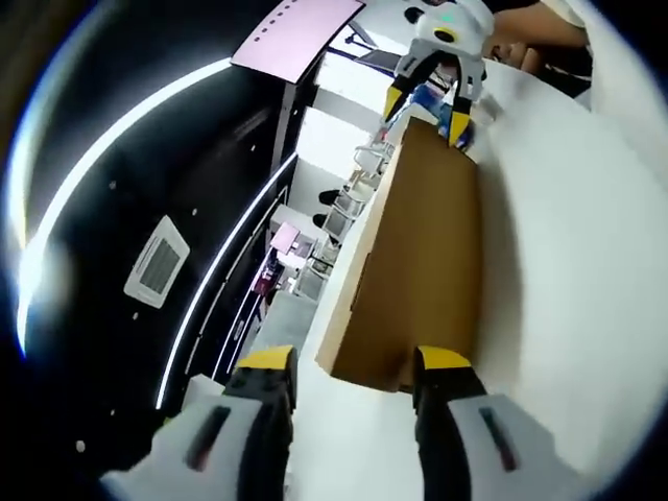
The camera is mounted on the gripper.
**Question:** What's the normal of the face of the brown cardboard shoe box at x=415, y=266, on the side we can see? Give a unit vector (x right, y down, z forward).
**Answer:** (0.32, -0.33, -0.89)

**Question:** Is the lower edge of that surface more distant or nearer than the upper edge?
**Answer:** Nearer

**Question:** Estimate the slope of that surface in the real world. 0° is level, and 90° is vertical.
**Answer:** 86°

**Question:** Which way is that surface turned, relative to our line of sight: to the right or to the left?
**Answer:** Right

